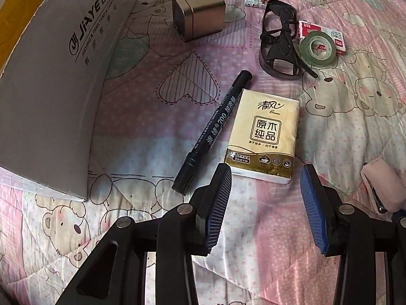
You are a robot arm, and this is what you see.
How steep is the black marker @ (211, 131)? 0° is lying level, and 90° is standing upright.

0°

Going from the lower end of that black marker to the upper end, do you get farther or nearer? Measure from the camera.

Farther

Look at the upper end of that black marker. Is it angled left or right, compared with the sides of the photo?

Right

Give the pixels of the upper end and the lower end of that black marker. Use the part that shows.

(248, 70) and (177, 192)

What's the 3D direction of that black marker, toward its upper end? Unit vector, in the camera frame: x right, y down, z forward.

x=0.48, y=-0.84, z=0.26

